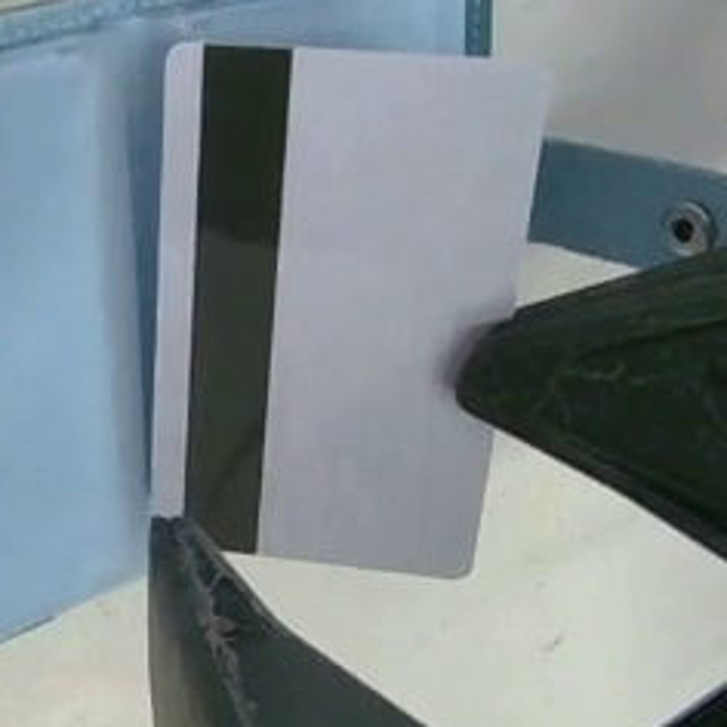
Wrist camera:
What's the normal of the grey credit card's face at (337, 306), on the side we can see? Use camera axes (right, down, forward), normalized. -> x=-0.07, y=0.36, z=-0.93
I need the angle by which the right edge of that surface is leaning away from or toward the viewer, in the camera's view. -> toward by 5 degrees
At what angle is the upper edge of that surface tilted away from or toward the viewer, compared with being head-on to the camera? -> toward by 19 degrees
